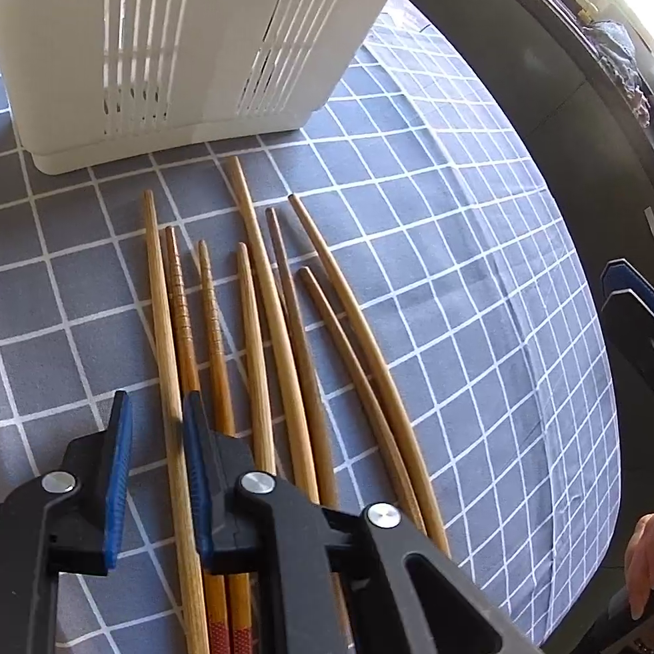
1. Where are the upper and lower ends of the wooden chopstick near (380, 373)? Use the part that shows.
(291, 195) and (441, 559)
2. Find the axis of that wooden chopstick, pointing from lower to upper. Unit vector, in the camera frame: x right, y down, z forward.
(-0.44, -0.90, 0.02)
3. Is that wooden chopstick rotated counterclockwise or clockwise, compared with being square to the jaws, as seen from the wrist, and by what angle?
CCW by 26°
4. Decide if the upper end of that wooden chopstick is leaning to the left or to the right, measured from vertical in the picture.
Left
